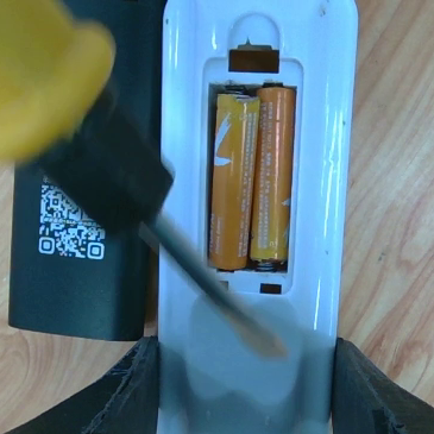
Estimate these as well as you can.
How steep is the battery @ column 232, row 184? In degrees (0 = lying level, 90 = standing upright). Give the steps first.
Ends: lower column 224, row 269; upper column 240, row 94
Axis, upper to lower (right, down, forward): x=-0.09, y=1.00, z=0.03
Up: x=-0.16, y=-0.01, z=-0.99
Result: 2°
